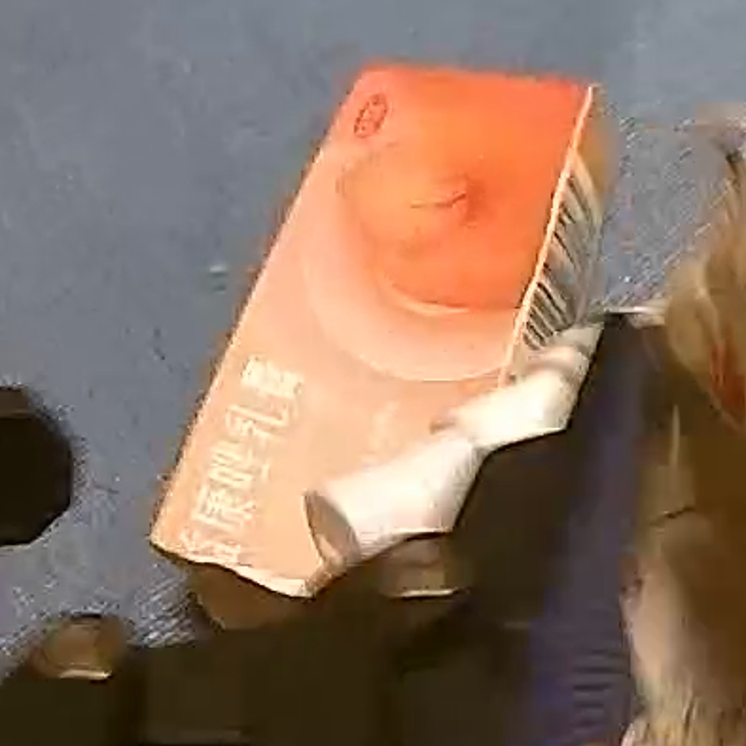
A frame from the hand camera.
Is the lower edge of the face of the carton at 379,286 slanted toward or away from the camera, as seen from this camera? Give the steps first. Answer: Normal (right, down, forward): x=-0.23, y=-0.48, z=-0.85
Result: toward
